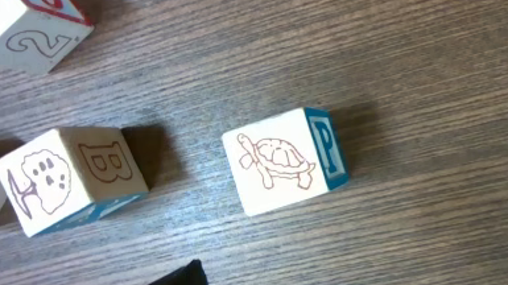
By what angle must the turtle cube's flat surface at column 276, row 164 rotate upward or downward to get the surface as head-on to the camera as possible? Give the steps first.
Normal (right, down, forward): x=-0.44, y=0.02, z=-0.90
Result: turn it upward by 4°
